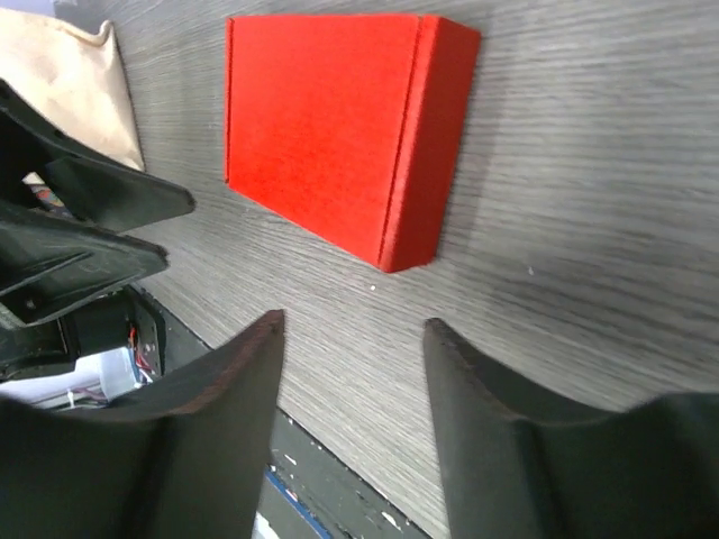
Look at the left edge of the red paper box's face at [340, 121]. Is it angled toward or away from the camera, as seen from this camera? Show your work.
Normal (right, down, forward): (-0.74, 0.17, -0.65)
Result: away
